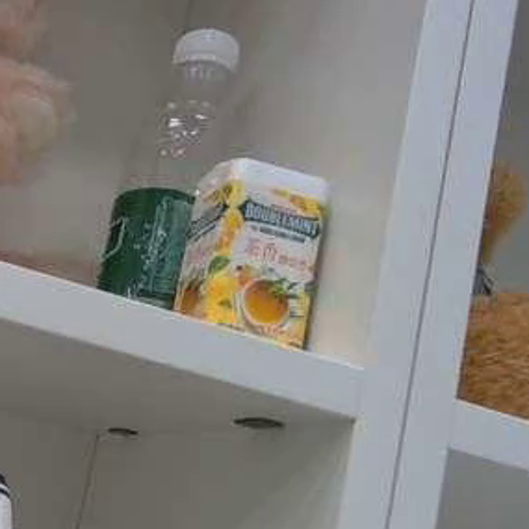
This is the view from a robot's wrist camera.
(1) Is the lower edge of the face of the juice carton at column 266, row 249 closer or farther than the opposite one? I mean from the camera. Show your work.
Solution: Normal (right, down, forward): x=0.46, y=-0.26, z=-0.85
Result: Closer
